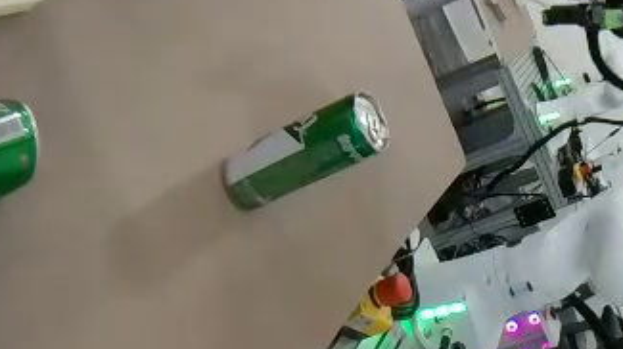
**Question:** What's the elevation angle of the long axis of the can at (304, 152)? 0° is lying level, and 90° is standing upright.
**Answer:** 88 deg

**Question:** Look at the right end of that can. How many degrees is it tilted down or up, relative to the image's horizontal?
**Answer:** up by 27 deg

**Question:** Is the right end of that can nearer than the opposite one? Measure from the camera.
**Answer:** yes

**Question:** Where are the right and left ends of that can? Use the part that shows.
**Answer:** (381, 115) and (228, 192)

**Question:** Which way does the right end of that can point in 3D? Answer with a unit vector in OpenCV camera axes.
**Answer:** [0.79, -0.37, -0.49]

